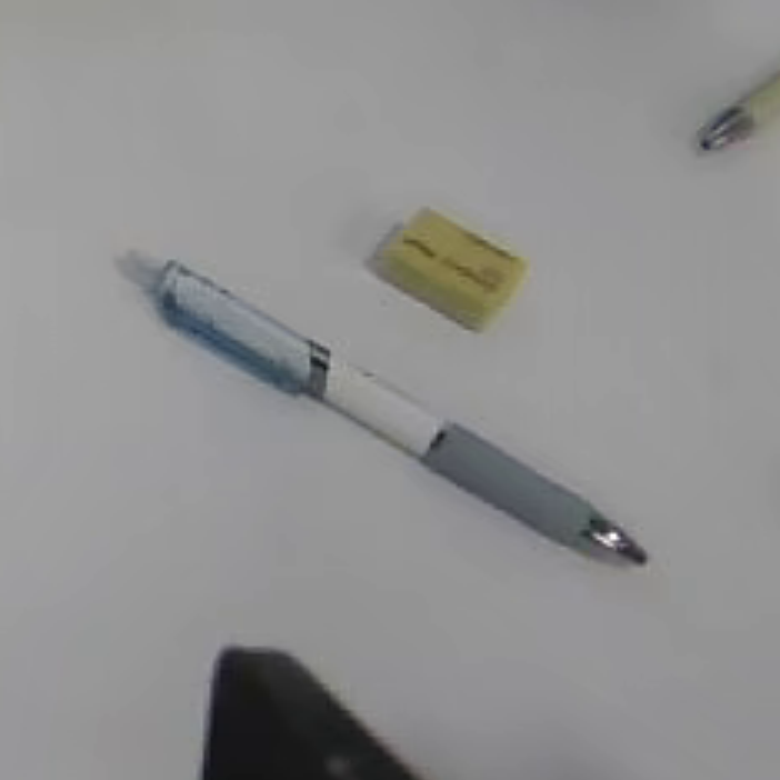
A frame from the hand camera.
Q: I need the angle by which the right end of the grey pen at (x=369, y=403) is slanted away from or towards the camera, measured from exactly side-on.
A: 7° towards.
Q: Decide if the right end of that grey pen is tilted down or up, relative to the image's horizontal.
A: Down.
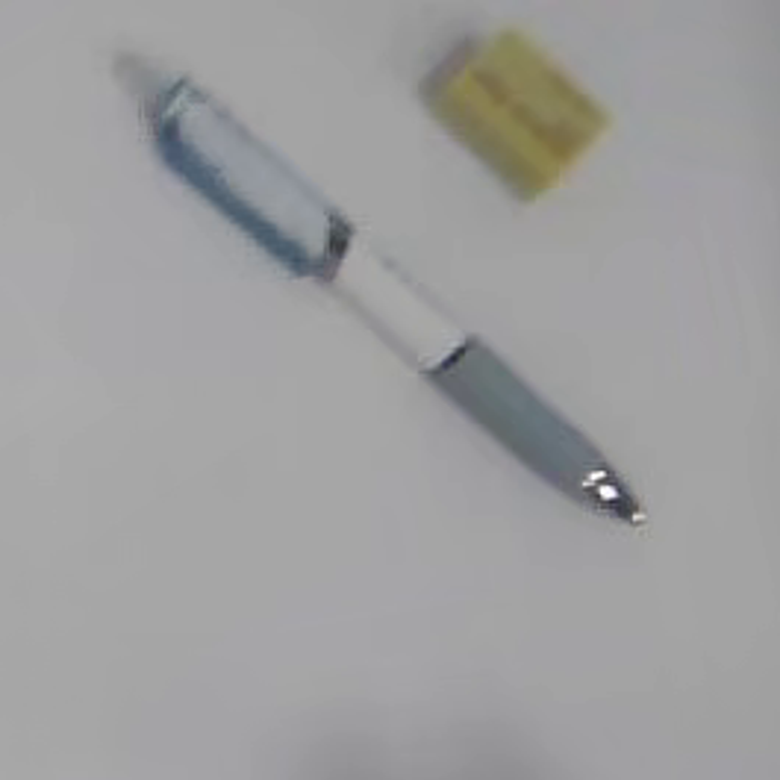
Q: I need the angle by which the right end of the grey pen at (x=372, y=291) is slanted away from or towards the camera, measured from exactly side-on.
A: 5° away.
